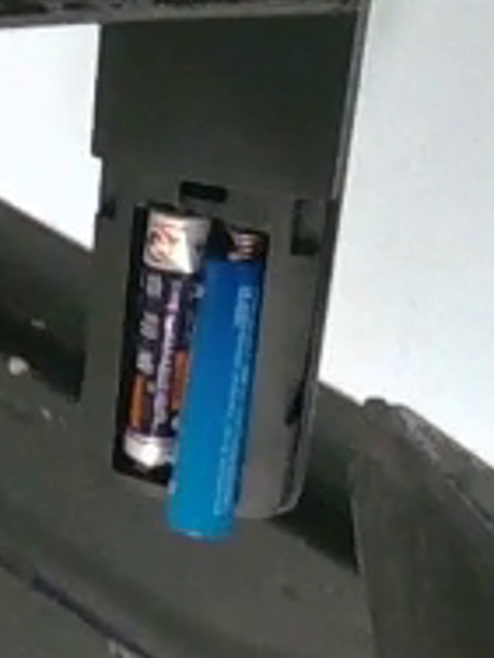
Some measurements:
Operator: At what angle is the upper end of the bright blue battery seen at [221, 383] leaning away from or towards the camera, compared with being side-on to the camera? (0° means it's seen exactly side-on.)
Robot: Towards the camera by 11°
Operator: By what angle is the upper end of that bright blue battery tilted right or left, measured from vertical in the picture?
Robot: Right by 7°
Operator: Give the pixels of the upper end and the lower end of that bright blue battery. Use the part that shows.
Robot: [240, 229] and [201, 538]
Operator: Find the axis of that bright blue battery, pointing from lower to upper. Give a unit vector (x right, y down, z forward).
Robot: [0.13, -0.98, -0.16]
